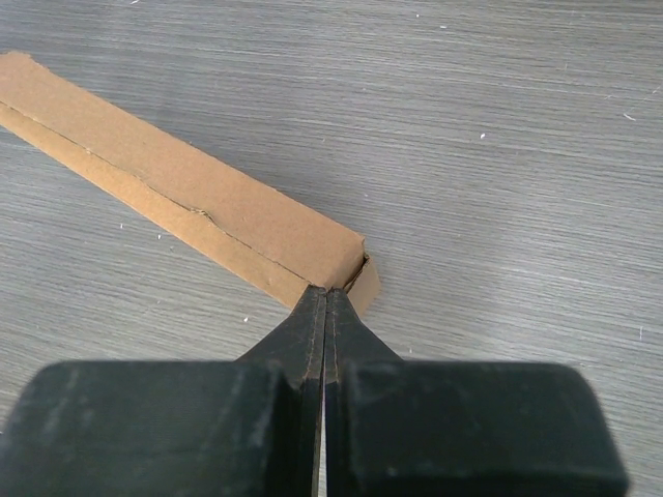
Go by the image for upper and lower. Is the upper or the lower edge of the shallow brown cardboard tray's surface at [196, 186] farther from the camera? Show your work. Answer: Normal (right, down, forward): x=0.08, y=-0.54, z=-0.84
Result: upper
